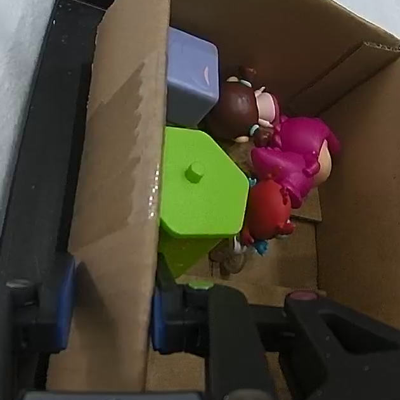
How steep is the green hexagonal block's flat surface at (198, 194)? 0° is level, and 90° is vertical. 6 degrees
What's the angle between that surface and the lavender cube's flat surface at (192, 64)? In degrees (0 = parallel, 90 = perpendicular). 7 degrees
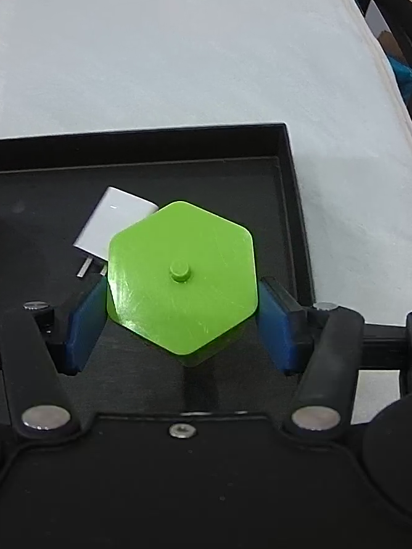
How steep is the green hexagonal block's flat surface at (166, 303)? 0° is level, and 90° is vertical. 2 degrees
